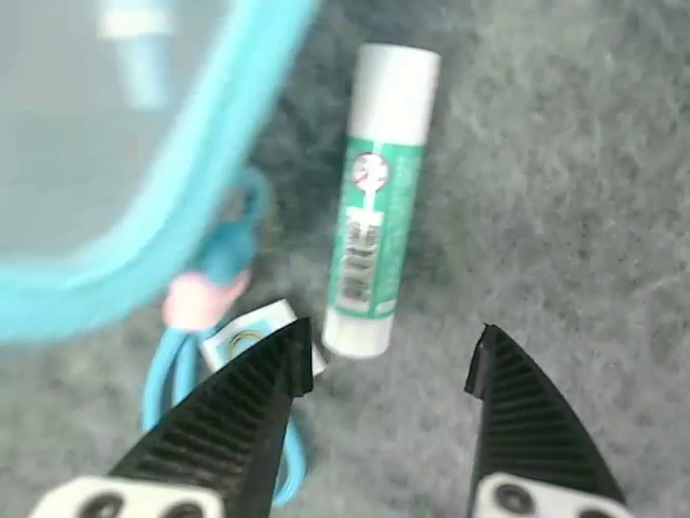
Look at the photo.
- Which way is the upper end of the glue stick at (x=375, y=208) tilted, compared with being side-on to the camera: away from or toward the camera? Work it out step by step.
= Ends: upper (x=399, y=45); lower (x=353, y=358)
Axis, lower to upper (right, down, forward): [0.13, -0.96, -0.26]
Result: Toward
